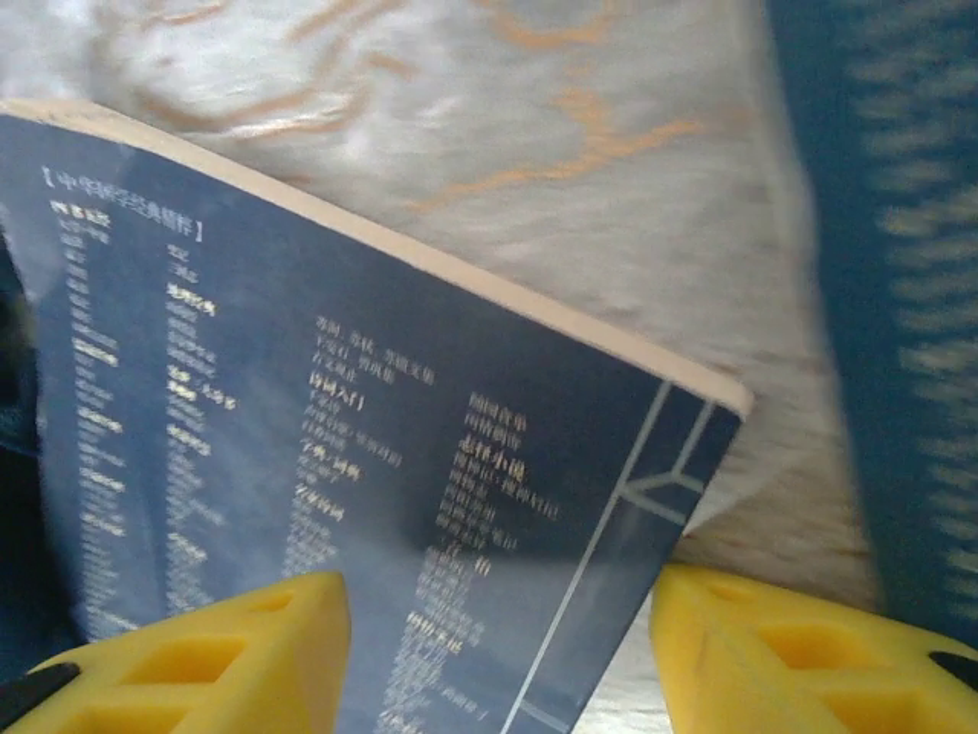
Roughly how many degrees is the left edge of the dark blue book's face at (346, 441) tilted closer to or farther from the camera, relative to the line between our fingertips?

21 degrees farther.

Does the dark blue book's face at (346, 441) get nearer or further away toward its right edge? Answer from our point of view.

Nearer.

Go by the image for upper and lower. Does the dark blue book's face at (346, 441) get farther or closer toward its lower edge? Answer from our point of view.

Farther.

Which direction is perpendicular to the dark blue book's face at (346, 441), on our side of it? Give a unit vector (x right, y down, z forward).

x=-0.36, y=0.35, z=-0.87

